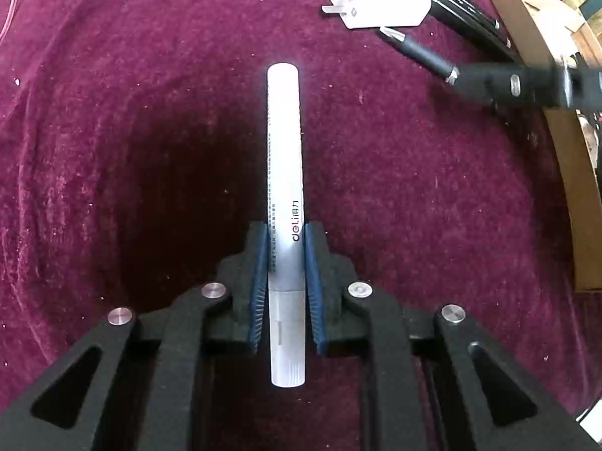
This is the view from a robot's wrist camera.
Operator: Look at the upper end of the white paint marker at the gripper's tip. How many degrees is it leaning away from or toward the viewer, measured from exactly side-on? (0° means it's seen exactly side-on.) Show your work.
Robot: Ends: upper (283, 63); lower (287, 387)
Axis, lower to upper (right, down, forward): (-0.02, -0.99, 0.14)
Result: Away from the viewer by 11°
